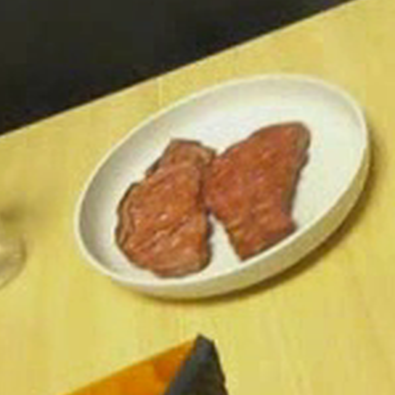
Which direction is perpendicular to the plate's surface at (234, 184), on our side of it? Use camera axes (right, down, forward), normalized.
x=-0.45, y=-0.69, z=-0.58
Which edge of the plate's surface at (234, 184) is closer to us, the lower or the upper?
The lower edge
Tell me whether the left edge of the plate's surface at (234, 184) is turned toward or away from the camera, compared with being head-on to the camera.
Away from the camera
